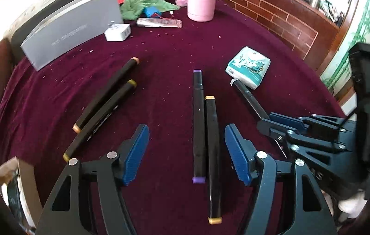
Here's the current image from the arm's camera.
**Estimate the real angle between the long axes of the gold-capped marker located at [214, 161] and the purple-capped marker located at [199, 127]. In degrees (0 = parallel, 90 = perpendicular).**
4 degrees

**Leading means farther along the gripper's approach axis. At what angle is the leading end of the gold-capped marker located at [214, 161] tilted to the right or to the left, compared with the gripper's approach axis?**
right by 3 degrees

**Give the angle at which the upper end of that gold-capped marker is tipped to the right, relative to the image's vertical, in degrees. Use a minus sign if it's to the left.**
-2

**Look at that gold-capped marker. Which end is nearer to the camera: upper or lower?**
lower

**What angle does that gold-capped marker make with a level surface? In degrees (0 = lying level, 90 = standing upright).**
4 degrees

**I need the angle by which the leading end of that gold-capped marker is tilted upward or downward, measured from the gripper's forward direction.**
up by 34 degrees

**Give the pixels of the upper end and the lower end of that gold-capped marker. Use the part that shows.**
[210, 95] and [214, 224]

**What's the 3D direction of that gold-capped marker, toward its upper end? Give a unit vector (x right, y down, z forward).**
x=0.04, y=-0.87, z=0.49

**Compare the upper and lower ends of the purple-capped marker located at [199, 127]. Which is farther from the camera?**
upper

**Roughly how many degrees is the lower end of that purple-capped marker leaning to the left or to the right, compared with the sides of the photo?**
right by 2 degrees

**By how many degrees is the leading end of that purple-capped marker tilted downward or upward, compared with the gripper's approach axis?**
up by 38 degrees

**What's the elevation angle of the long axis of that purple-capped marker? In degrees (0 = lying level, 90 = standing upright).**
1 degree

